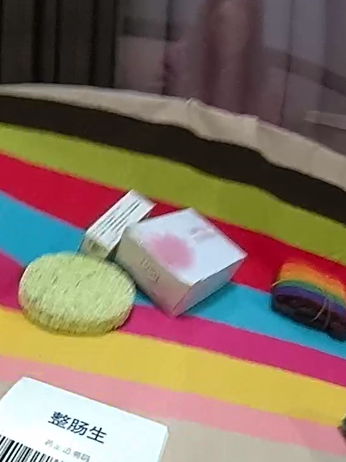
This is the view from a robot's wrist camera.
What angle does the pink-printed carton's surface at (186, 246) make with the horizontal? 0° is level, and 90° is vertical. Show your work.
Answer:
Normal (right, down, forward): [0.38, -0.76, -0.52]
Up: [0.20, -0.93, -0.30]
Result: 19 deg
